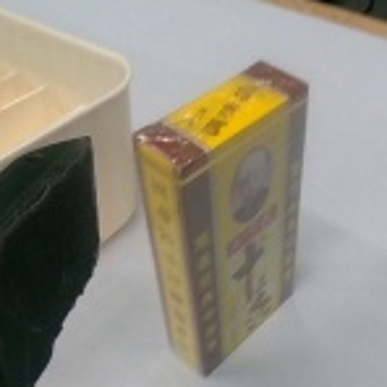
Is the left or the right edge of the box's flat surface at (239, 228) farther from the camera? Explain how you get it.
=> Normal (right, down, forward): [0.65, 0.51, -0.57]
Result: Right
